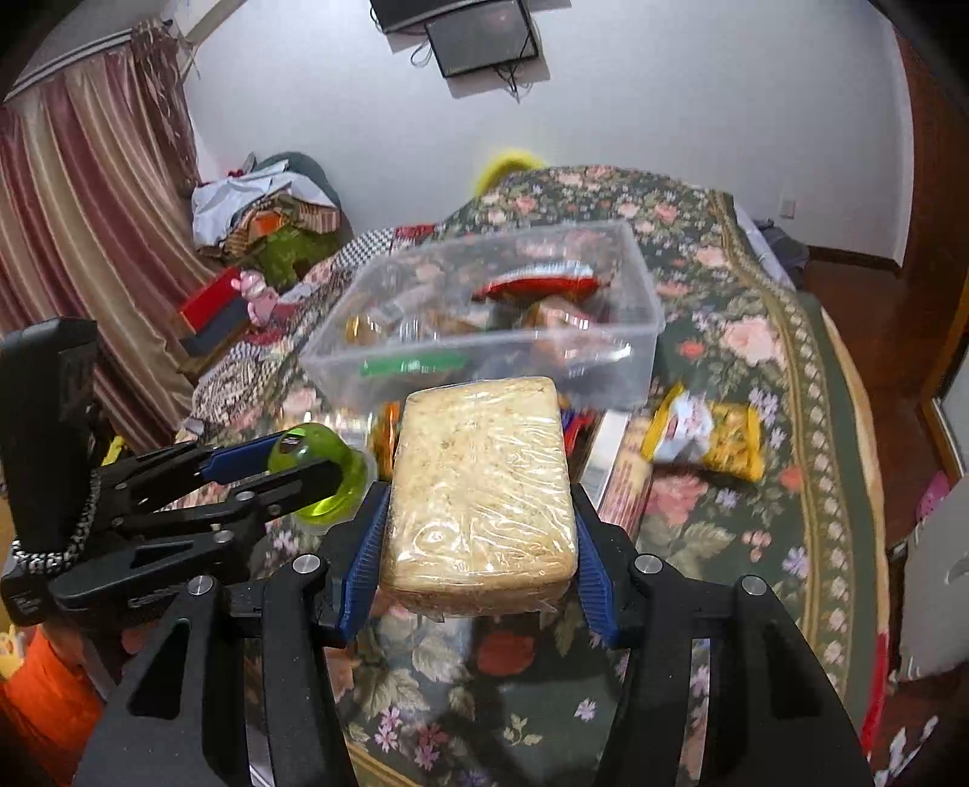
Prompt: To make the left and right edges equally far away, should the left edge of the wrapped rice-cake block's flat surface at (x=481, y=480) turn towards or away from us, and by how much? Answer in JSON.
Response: {"turn": "towards", "degrees": 10}

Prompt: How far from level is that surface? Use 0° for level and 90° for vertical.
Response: 5 degrees.

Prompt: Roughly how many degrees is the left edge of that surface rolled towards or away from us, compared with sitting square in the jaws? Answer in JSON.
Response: {"direction": "away", "degrees": 10}

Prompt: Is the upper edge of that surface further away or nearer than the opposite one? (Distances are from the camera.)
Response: Further away.

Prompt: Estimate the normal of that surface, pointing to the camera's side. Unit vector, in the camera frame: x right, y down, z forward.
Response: x=-0.14, y=-0.68, z=-0.72

